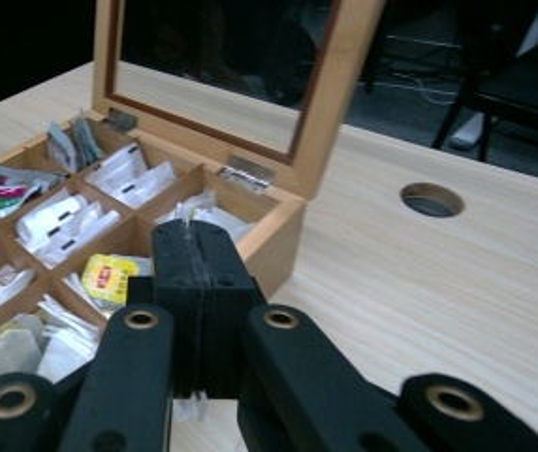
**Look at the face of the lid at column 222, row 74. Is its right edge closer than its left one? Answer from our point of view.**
yep

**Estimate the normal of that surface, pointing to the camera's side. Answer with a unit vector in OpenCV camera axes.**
(-0.48, 0.26, -0.84)

